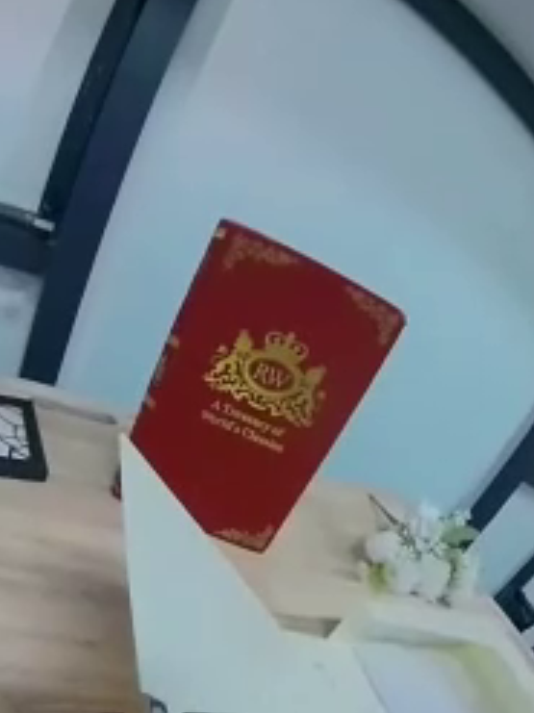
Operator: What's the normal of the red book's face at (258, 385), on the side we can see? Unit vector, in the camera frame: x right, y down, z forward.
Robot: (0.14, 0.20, -0.97)
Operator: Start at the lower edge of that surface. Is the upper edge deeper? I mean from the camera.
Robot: no
